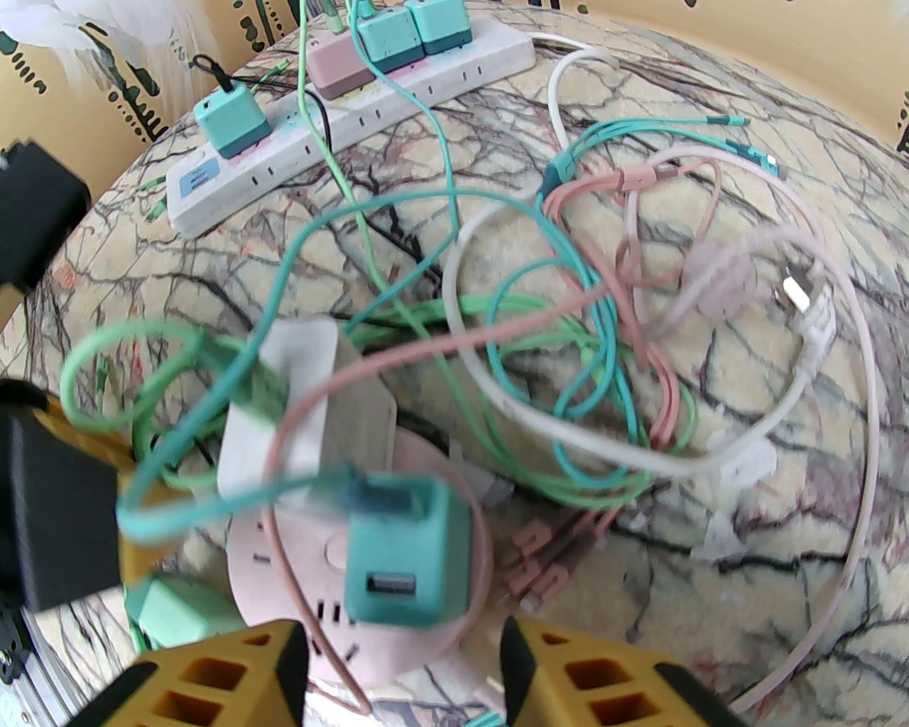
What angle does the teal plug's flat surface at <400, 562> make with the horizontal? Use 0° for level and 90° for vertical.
4°
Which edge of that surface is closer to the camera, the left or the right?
the right edge
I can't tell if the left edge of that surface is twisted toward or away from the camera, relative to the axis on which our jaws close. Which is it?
away from the camera
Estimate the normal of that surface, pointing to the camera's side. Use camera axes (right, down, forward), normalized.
[-0.16, -0.38, -0.91]
